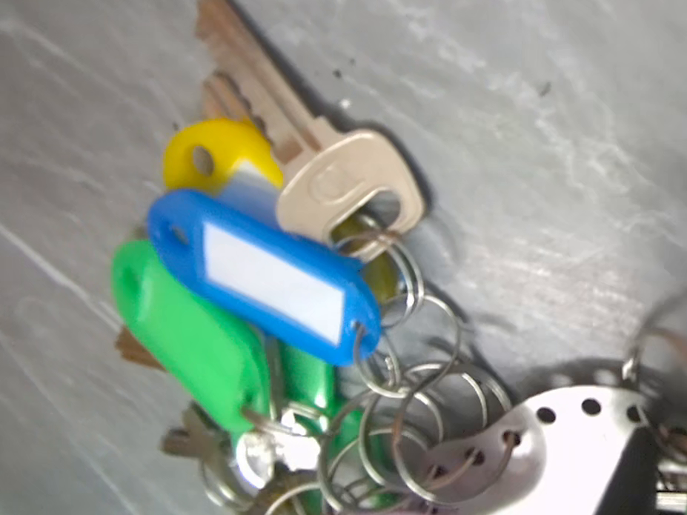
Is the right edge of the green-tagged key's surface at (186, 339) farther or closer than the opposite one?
Closer.

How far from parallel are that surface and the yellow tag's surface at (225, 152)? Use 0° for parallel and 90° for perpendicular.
7 deg.

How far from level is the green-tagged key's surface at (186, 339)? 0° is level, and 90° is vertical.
12 deg.

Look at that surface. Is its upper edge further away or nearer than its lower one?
Nearer.

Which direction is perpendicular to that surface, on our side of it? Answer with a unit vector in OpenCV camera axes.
(-0.77, 0.24, -0.59)

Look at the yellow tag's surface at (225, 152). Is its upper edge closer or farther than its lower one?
Closer.

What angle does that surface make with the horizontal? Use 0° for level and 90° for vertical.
9 deg.

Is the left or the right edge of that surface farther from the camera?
The left edge.

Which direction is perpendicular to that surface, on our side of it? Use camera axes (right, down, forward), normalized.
(-0.69, 0.25, -0.68)

